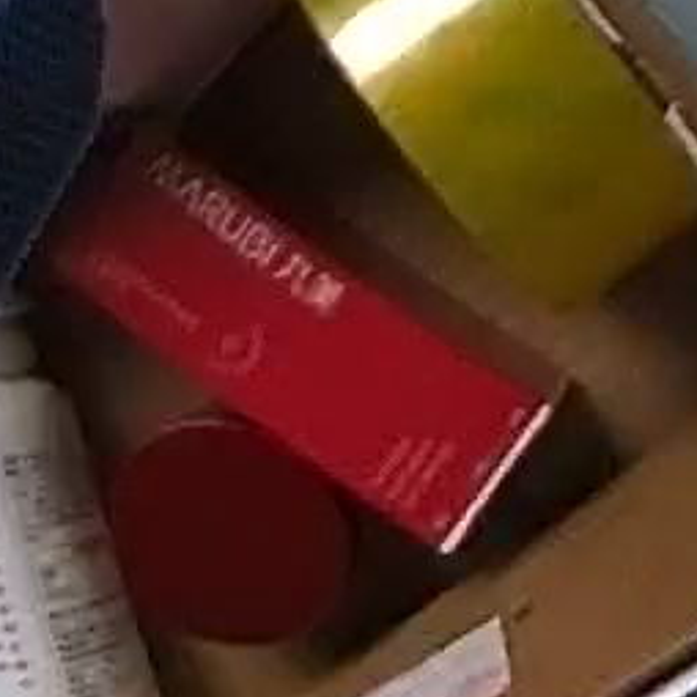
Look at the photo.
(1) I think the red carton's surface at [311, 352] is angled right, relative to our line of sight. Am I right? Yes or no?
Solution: No.
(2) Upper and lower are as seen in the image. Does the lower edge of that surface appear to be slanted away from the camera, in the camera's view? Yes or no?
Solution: Yes.
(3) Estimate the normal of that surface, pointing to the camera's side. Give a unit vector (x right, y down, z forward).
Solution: x=-0.21, y=0.15, z=-0.97
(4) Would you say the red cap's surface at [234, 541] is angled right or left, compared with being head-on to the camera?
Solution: Left.
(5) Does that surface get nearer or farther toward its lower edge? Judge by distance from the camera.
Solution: Farther.
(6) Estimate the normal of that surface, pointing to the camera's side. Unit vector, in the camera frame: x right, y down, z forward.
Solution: x=-0.19, y=0.16, z=-0.97
